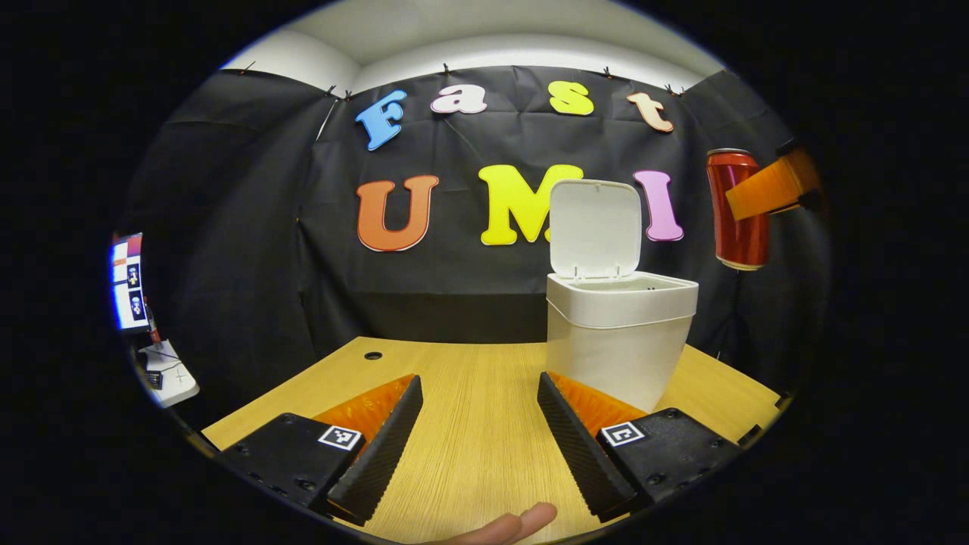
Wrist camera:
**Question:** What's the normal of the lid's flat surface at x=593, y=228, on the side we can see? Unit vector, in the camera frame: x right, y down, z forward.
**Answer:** x=-0.08, y=0.13, z=-0.99

